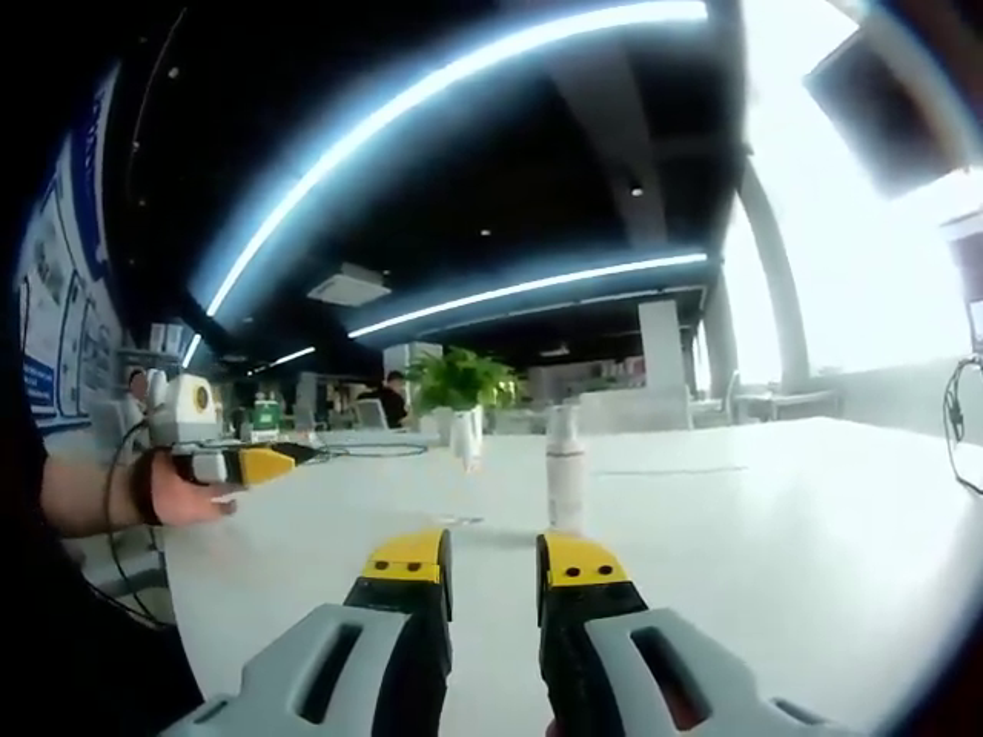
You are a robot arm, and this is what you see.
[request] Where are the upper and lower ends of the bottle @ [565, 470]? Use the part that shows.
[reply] [563, 405] and [566, 534]
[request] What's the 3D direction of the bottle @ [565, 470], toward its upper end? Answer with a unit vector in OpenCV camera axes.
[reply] [-0.03, -0.99, 0.17]
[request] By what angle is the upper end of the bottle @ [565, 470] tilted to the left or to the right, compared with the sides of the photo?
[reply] 1 deg left
